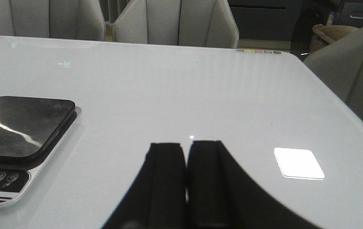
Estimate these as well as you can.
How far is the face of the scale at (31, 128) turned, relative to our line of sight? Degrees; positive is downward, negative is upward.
-58
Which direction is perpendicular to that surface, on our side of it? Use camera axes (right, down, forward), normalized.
(0.06, -0.85, -0.52)
